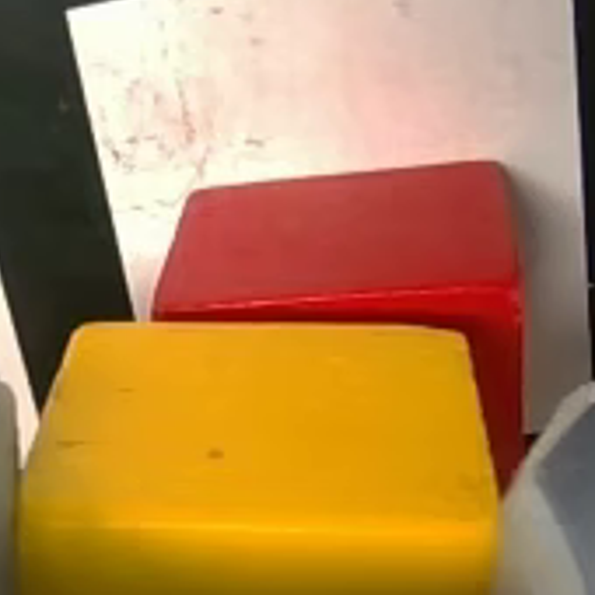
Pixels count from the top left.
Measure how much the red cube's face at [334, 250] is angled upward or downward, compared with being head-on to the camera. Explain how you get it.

Normal (right, down, forward): (-0.07, -0.91, -0.41)
Result: Up by 67°.

